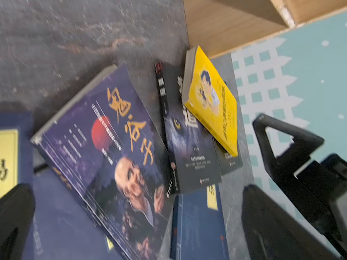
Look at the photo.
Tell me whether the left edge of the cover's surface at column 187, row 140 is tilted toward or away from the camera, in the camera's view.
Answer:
Toward
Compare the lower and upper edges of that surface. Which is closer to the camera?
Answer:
Lower
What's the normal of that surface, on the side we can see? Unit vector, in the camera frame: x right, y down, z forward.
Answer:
x=0.79, y=-0.18, z=-0.59
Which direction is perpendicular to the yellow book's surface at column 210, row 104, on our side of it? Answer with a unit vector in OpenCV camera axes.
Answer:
x=0.82, y=-0.11, z=-0.57
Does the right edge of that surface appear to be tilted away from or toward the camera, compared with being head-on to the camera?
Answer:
Away
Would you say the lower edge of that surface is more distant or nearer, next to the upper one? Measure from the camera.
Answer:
Nearer
